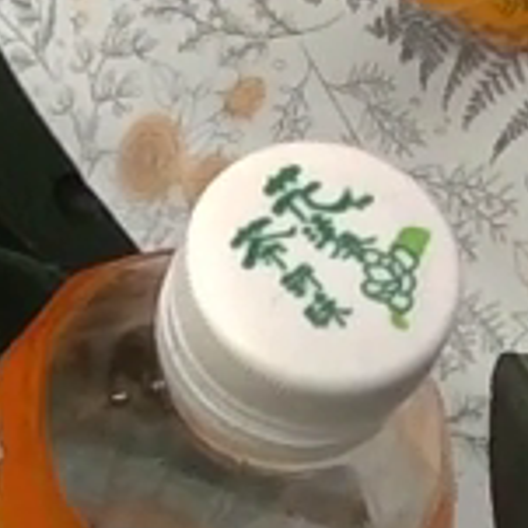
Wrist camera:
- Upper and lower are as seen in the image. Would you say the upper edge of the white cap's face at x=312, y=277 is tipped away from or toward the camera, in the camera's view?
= away
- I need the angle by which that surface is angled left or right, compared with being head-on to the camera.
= 5 degrees right
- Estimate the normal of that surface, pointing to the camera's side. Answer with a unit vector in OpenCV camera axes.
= x=0.05, y=-0.51, z=-0.86
